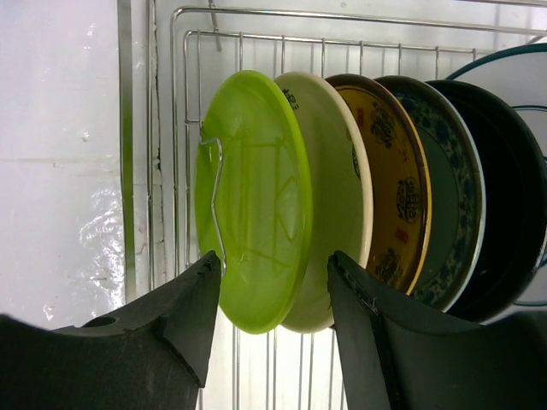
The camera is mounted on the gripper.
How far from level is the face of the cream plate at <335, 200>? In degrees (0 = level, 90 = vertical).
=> 66°
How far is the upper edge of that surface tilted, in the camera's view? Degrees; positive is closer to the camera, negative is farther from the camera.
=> 0
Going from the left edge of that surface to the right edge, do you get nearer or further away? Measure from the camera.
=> nearer
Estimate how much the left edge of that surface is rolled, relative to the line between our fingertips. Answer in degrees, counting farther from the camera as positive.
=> 60
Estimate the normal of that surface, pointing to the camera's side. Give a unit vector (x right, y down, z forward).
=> [-0.87, 0.01, -0.48]
